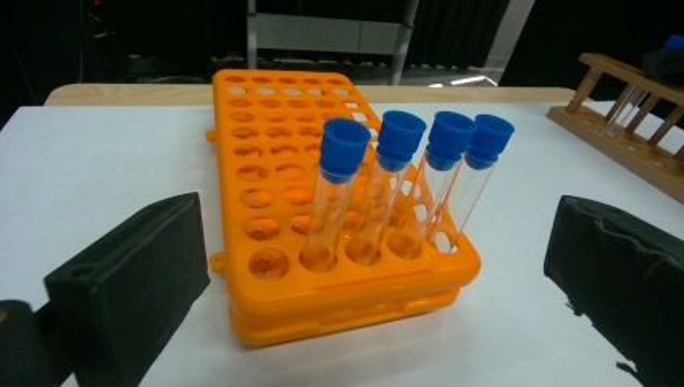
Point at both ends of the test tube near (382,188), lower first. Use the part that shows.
(358,262) and (408,113)
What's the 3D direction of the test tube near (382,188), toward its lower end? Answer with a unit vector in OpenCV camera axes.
[-0.18, 0.74, 0.65]
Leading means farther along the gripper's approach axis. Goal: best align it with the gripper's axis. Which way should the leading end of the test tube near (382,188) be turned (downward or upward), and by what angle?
turn it 66° upward
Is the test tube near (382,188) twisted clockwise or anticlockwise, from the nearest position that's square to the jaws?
clockwise
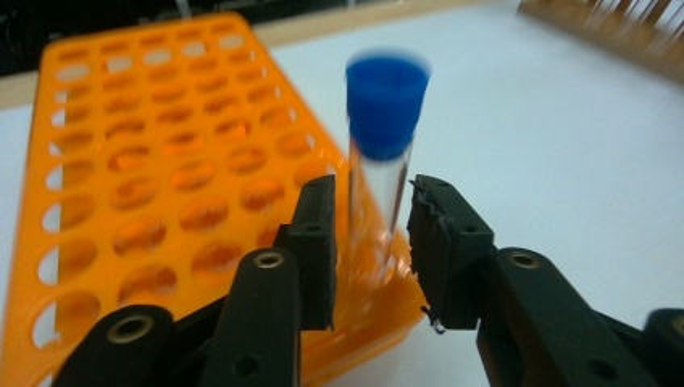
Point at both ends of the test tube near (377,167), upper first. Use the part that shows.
(386,51) and (369,276)
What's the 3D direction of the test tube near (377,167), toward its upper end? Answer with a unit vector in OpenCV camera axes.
[-0.02, -0.67, -0.74]
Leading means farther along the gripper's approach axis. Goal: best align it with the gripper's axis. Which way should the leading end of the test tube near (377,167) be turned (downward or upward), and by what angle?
turn it 59° upward
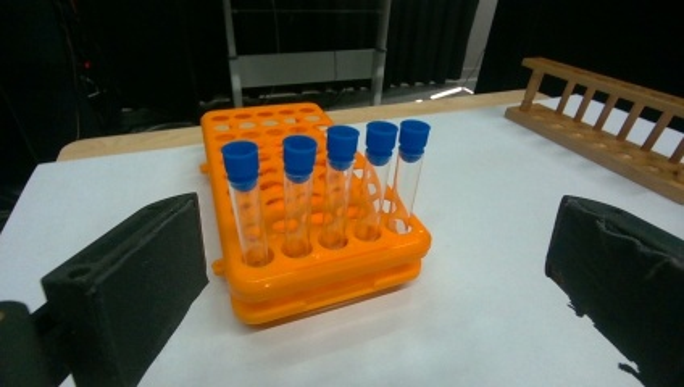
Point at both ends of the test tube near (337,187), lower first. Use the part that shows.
(331,249) and (344,126)
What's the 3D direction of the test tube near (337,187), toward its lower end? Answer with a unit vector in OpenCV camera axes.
[-0.09, 0.80, 0.59]
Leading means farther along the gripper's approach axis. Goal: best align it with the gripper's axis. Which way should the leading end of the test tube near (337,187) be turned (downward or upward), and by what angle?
turn it 71° upward
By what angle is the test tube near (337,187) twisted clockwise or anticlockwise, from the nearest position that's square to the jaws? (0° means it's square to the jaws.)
6° clockwise
